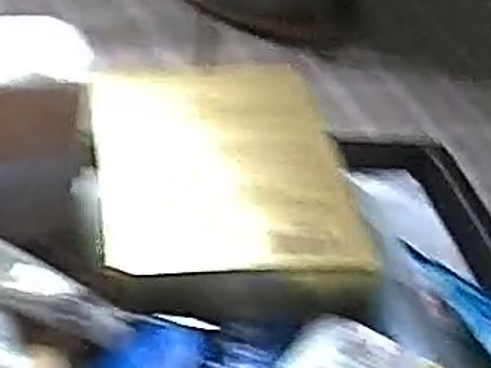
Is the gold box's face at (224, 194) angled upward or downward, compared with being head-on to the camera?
Upward.
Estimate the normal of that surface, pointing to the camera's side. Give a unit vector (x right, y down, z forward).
x=0.07, y=-0.81, z=-0.59
